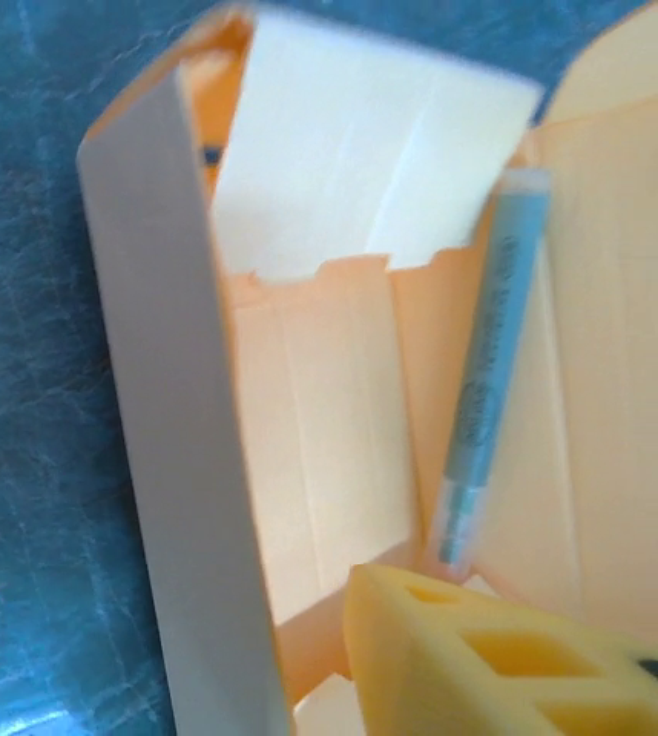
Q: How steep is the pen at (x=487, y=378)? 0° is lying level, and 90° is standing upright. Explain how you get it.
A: Ends: upper (x=526, y=169); lower (x=448, y=578)
Axis, lower to upper (right, down, forward): [0.12, -0.97, -0.19]
Up: [0.75, 0.00, -0.66]
Result: 13°
